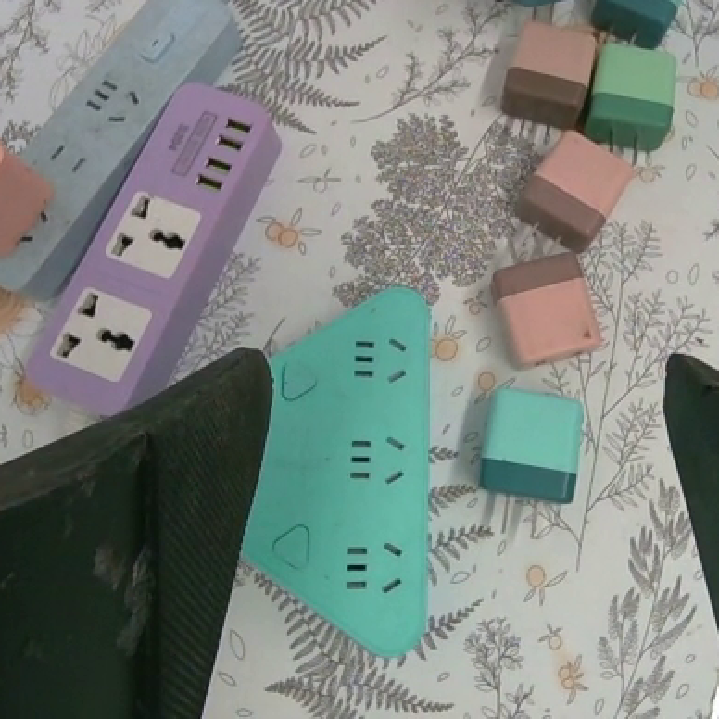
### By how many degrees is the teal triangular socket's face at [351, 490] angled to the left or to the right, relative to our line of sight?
5° right

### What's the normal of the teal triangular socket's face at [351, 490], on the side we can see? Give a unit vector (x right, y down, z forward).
x=0.10, y=-0.17, z=-0.98

